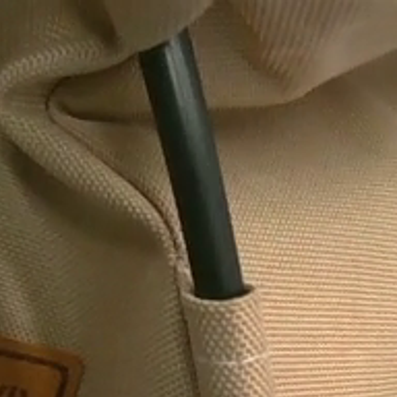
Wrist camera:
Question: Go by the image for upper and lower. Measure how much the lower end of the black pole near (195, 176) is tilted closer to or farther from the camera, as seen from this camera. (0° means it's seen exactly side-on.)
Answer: 7 degrees closer to the camera

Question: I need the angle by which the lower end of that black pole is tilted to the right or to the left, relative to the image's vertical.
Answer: 13 degrees to the right

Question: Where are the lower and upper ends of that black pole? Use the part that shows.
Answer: (224, 301) and (162, 36)

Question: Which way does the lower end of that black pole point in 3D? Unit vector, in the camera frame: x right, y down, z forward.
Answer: [0.23, 0.97, -0.10]

